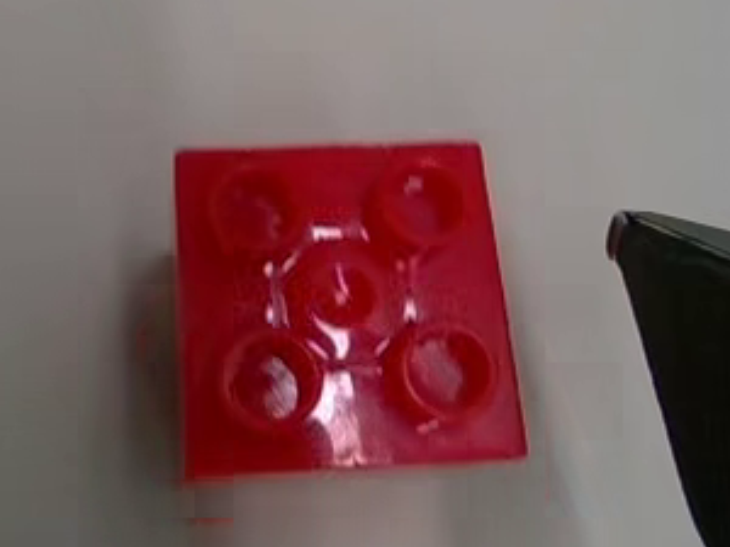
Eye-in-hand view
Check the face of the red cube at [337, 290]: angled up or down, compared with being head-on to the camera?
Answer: up
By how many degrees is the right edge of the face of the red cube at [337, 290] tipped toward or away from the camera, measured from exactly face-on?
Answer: 7 degrees away
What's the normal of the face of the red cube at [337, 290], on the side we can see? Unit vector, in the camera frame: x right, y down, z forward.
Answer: (0.15, -0.19, -0.97)
